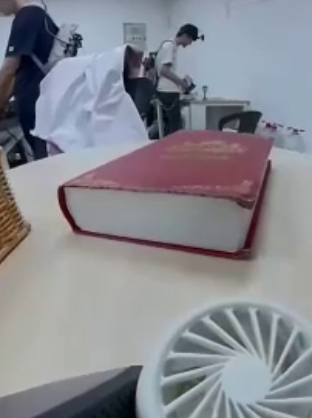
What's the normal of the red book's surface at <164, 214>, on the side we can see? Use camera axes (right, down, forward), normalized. x=-0.45, y=0.42, z=-0.79
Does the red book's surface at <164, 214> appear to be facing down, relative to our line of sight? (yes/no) yes
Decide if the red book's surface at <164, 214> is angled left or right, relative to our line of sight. left
